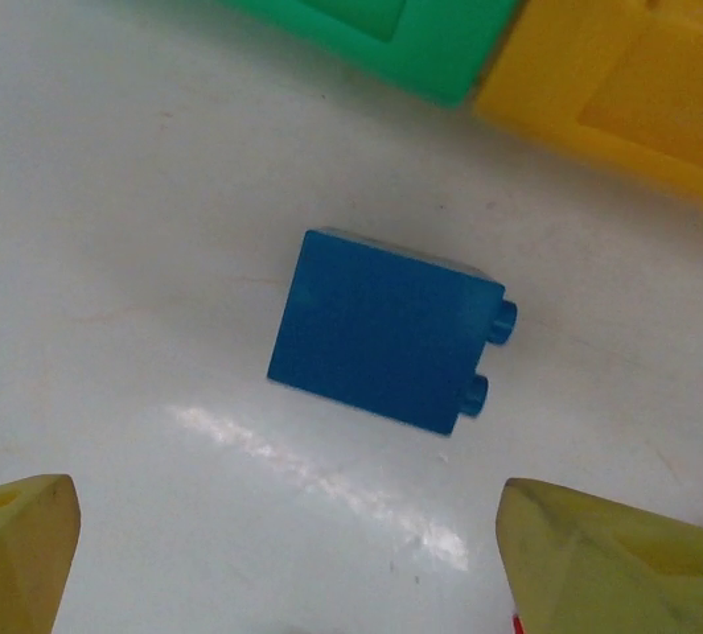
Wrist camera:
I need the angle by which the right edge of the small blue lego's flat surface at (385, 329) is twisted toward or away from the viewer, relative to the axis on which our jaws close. 10° toward.
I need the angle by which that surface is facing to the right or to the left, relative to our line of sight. 0°.
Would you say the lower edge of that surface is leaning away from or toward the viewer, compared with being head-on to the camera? Away.
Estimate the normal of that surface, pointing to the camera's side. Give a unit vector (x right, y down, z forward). x=-0.06, y=0.19, z=-0.98
